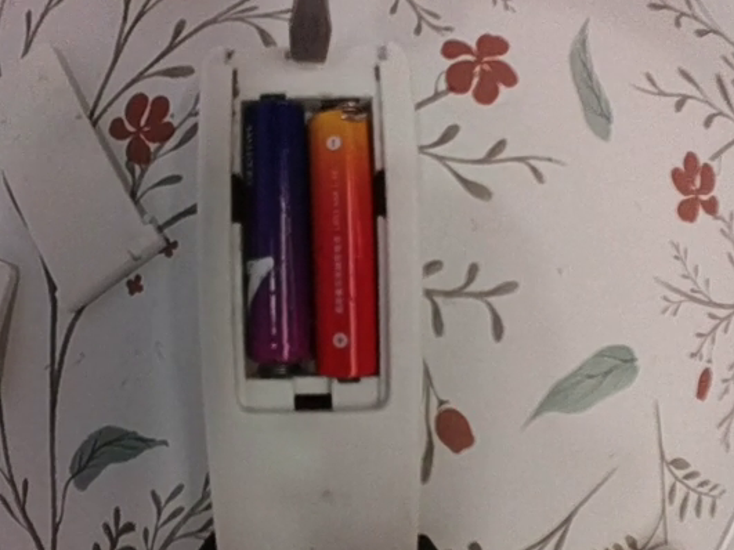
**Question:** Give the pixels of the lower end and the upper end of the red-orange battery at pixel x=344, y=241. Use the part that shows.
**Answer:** x=349, y=379 and x=337, y=103

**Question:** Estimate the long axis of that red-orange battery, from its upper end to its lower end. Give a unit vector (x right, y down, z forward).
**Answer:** [0.04, 1.00, -0.04]

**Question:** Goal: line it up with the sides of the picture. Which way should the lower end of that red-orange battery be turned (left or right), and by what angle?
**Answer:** turn it 2° left

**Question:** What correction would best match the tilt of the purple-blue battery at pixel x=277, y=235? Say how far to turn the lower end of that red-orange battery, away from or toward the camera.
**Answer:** 0°

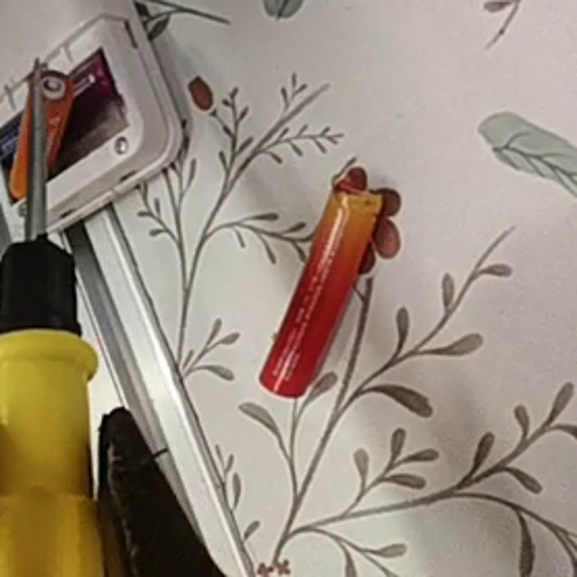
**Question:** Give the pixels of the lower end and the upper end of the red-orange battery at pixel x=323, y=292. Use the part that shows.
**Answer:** x=279, y=395 and x=362, y=188

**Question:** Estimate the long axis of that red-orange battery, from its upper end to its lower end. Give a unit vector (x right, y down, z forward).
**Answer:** [-0.34, 0.89, 0.29]

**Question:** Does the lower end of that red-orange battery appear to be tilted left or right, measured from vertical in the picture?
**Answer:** left

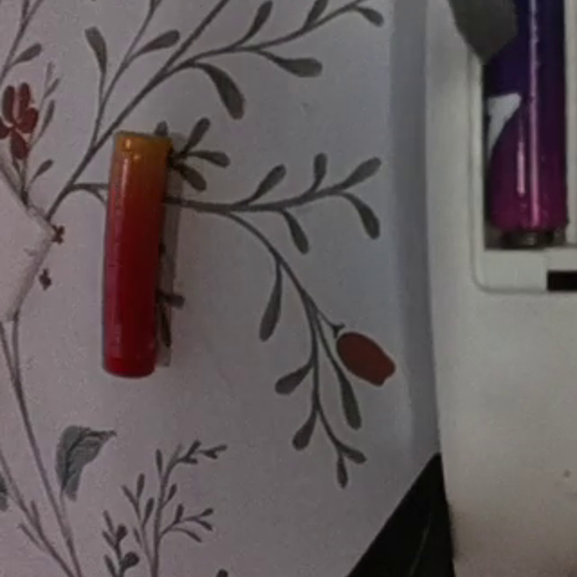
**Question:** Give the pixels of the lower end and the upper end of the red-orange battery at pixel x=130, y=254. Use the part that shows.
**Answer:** x=129, y=376 and x=142, y=134

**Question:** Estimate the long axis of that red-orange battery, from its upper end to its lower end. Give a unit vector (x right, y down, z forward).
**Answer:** [-0.09, 0.97, 0.21]

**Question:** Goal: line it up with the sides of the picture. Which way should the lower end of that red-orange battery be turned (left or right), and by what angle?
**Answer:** turn it 3° right

